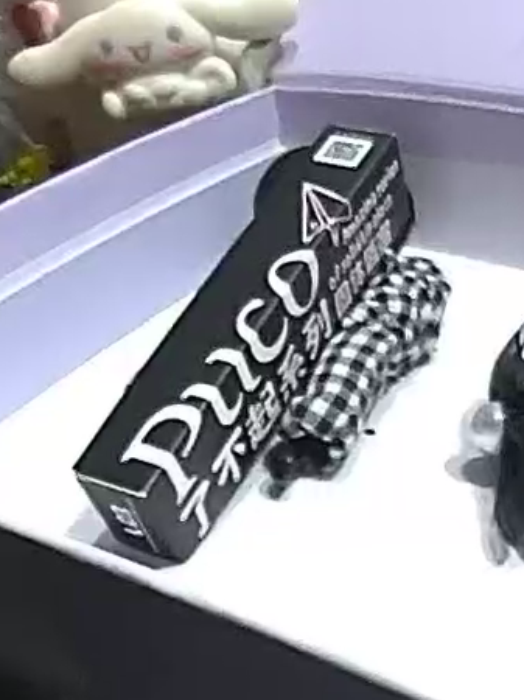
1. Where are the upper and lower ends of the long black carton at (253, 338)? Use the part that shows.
(397, 139) and (113, 543)
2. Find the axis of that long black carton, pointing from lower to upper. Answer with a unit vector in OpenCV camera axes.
[0.47, -0.70, 0.55]
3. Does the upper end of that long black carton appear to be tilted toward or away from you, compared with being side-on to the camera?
away from me
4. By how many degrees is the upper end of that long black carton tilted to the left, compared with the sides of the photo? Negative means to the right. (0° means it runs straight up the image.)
-35
